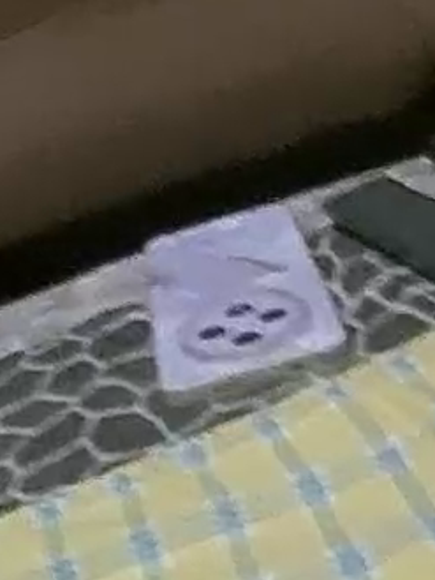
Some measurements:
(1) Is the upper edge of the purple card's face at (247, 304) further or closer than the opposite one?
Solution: Further.
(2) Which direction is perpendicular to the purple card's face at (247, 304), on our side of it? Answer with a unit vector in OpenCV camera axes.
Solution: (-0.30, -0.85, -0.43)
